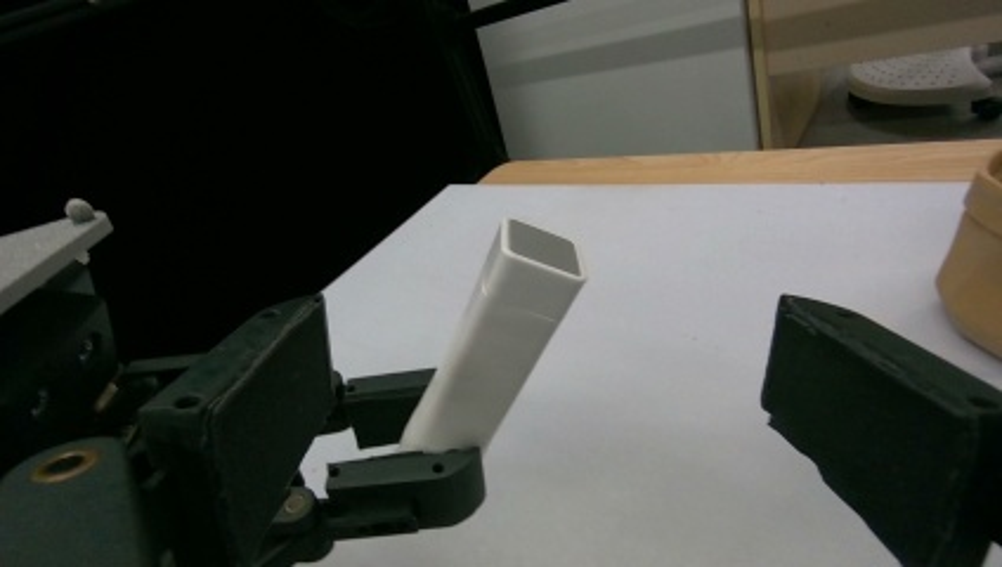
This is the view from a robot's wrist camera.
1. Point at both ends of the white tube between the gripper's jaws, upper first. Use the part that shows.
(x=554, y=232) and (x=430, y=465)
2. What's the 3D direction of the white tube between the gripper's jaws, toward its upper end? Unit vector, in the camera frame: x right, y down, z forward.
x=0.40, y=-0.80, z=-0.46
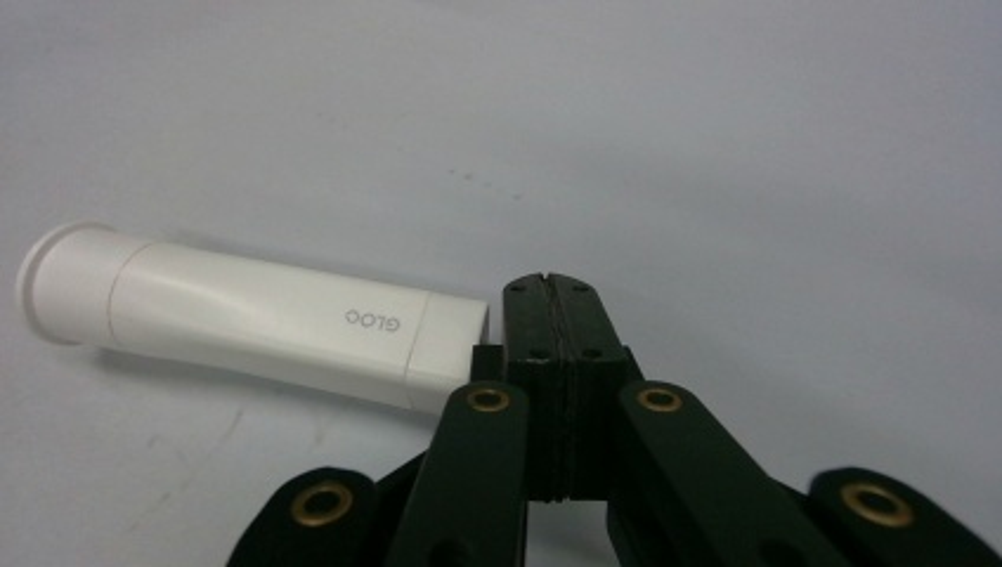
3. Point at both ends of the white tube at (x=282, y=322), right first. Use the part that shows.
(x=479, y=360) and (x=18, y=272)
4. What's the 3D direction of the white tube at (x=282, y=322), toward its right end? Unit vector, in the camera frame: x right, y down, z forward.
x=0.98, y=0.18, z=-0.06
